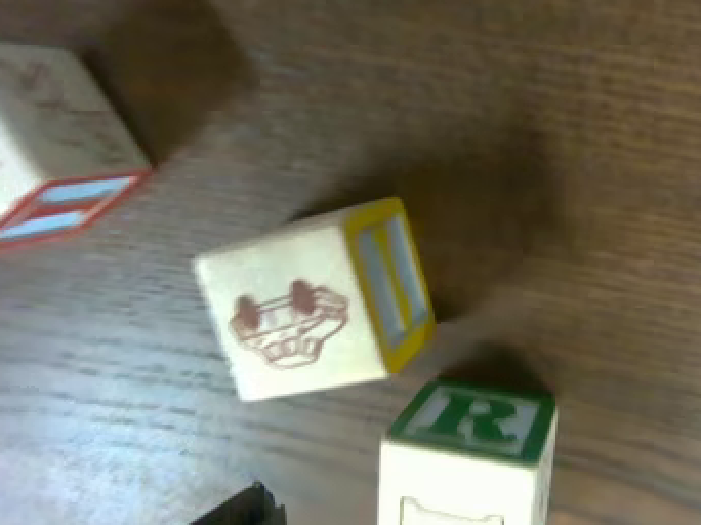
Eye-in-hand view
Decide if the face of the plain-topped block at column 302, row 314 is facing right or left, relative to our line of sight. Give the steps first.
Normal (right, down, forward): (-0.41, 0.23, -0.88)
Result: Left.
